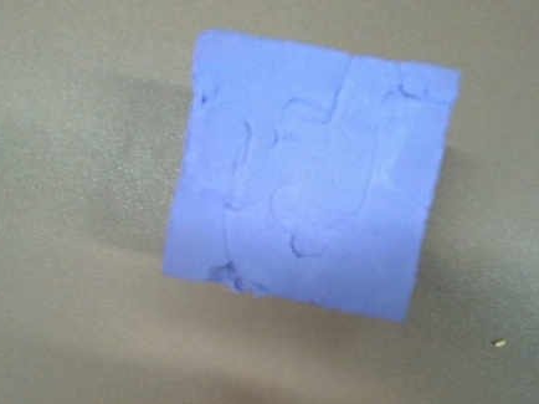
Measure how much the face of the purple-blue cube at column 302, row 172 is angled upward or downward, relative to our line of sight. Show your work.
Normal (right, down, forward): (-0.02, -0.05, -1.00)
Result: 6° upward

